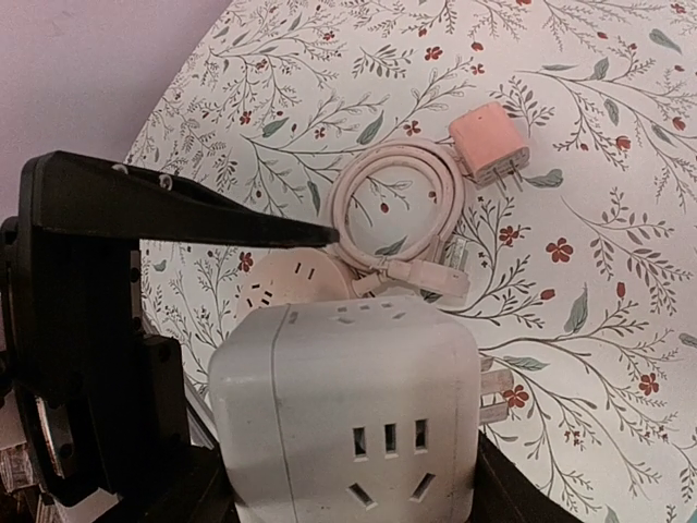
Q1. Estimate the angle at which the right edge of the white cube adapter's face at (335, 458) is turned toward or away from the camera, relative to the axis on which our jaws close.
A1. 5 degrees away.

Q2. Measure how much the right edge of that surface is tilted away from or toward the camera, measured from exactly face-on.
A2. 3 degrees away.

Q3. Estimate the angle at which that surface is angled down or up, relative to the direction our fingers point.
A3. 21 degrees up.

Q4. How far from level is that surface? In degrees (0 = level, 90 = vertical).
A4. 35 degrees.

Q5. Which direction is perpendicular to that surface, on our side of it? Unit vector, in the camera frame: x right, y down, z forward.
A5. (0.07, 0.07, -0.99)

